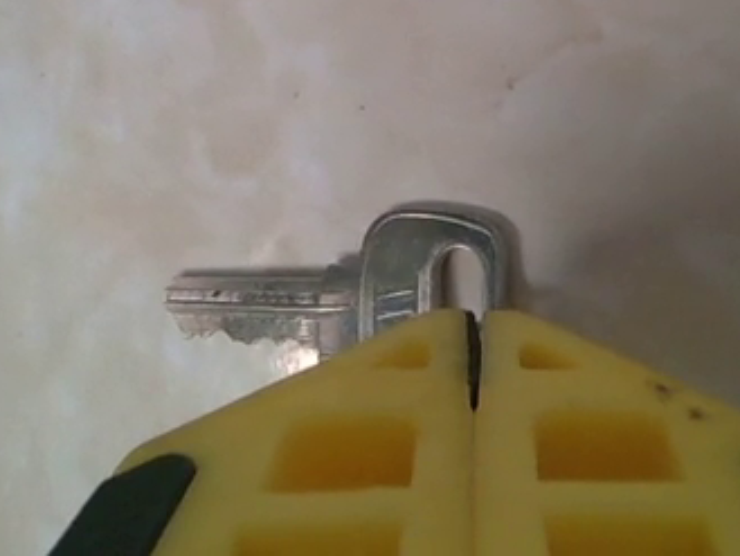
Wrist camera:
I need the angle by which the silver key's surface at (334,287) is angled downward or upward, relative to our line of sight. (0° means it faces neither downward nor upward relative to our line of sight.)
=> 12° down.
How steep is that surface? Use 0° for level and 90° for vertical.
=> 2°.
